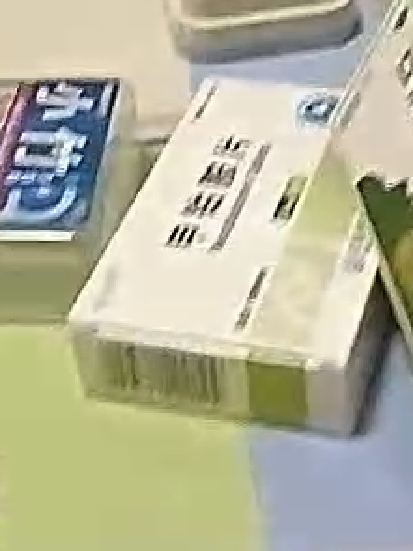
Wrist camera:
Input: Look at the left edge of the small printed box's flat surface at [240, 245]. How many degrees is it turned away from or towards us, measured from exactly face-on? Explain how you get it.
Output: Normal (right, down, forward): [-0.07, -0.77, -0.64]
Result: 5° away from us.
